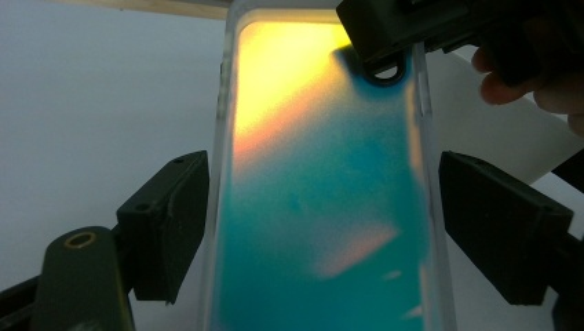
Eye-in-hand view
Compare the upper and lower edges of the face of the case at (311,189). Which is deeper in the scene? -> The upper edge.
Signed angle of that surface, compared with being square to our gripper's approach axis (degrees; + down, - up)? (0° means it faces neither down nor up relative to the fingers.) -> -41
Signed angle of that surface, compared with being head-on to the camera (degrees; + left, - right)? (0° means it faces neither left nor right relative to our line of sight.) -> -3
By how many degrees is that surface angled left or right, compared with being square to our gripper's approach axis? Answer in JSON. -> {"direction": "left", "degrees": 1}
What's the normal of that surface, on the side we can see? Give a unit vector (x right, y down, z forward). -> (-0.01, -0.40, -0.92)
